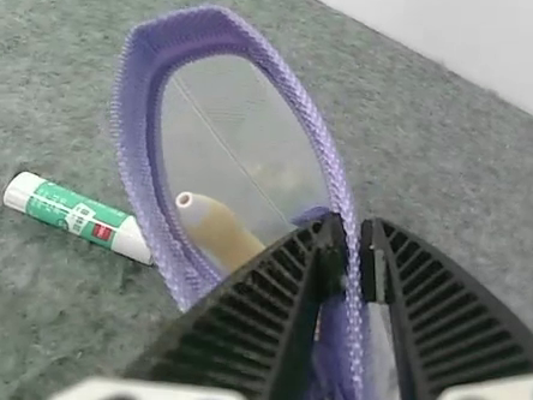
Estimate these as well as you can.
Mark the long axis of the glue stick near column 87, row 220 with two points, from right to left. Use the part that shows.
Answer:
column 159, row 252 and column 8, row 183
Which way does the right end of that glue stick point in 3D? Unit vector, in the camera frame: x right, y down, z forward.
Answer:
(0.90, 0.44, -0.05)
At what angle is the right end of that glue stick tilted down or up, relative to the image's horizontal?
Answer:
25° down
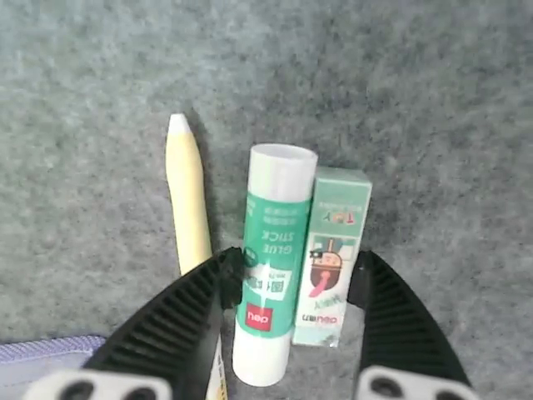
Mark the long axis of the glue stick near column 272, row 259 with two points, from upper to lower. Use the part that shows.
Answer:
column 285, row 144 and column 258, row 386
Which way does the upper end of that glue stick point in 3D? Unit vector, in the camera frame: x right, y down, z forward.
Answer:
(0.09, -0.93, -0.34)
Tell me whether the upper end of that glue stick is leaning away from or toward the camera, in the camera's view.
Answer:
toward
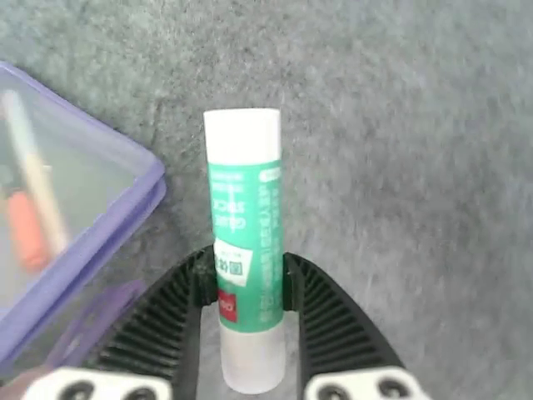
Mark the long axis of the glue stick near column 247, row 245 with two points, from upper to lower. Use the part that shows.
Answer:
column 238, row 109 and column 256, row 393
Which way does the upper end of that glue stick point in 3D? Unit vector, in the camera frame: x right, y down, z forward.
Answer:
(-0.05, -0.97, -0.24)
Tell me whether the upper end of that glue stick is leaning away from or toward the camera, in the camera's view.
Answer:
toward
